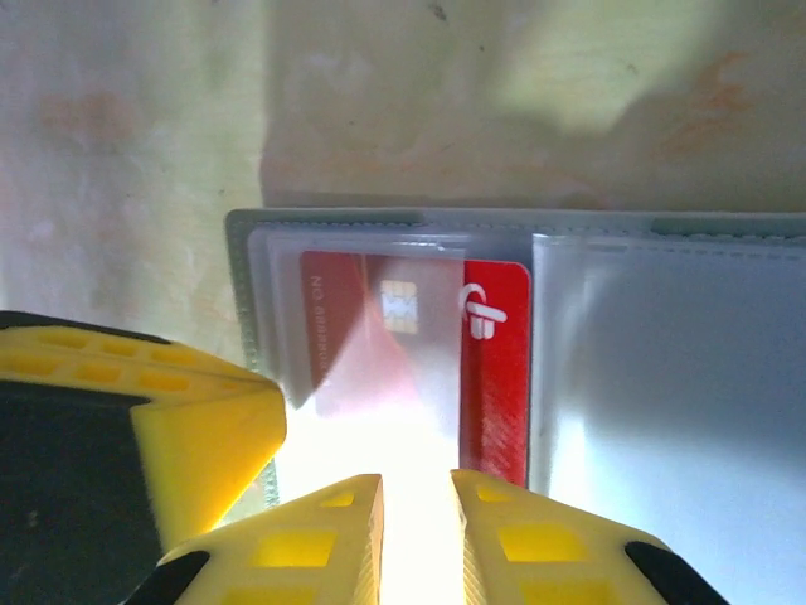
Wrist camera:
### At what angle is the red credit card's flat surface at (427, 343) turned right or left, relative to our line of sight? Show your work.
Normal (right, down, forward): (-0.57, 0.27, -0.78)
Result: 34 deg left

